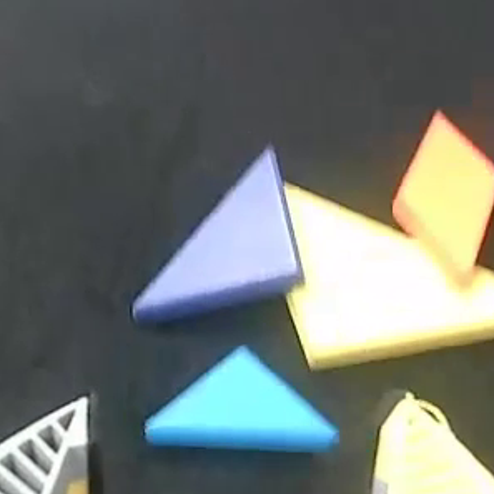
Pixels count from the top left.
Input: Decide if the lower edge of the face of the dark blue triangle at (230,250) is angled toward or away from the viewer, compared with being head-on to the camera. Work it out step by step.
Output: Normal (right, down, forward): (-0.14, -0.53, -0.84)
Result: Toward the viewer
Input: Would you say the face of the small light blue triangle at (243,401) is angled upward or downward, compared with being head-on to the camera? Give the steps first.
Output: Normal (right, down, forward): (0.04, -0.57, -0.82)
Result: Upward
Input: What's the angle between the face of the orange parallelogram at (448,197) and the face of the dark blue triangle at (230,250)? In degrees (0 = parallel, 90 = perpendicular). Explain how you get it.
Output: Normal (right, down, forward): (0.07, -0.70, -0.71)
Other normal: (-0.14, -0.53, -0.84)
Result: 17 degrees
